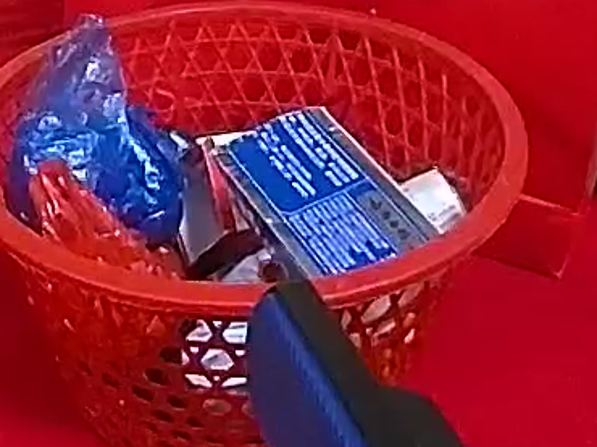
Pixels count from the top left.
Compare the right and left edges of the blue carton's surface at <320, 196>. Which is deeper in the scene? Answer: The right edge.
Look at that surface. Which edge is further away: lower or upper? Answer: The upper edge.
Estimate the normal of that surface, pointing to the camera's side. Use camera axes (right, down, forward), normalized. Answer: (0.13, -0.66, -0.74)
